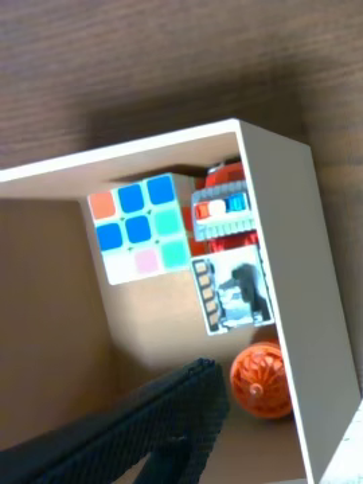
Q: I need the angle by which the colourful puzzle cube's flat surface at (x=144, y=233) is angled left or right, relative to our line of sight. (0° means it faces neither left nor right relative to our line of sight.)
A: Left by 39 deg.
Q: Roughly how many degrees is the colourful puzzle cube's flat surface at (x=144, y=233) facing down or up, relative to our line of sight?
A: Down by 3 deg.
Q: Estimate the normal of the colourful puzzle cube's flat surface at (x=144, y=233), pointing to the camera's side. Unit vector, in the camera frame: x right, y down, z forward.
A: [-0.58, 0.06, -0.81]
